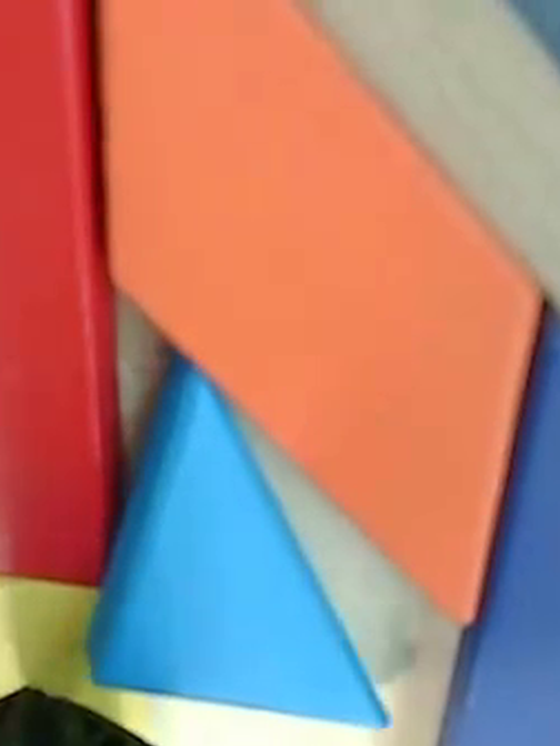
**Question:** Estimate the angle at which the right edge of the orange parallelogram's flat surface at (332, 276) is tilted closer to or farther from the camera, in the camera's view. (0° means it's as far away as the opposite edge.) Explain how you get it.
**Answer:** Normal (right, down, forward): x=-0.07, y=0.40, z=-0.91
Result: Closer to the camera by 2 degrees.

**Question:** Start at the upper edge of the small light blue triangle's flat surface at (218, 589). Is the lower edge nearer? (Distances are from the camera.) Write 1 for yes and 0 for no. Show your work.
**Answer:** Normal (right, down, forward): x=0.06, y=0.40, z=-0.91
Result: 0

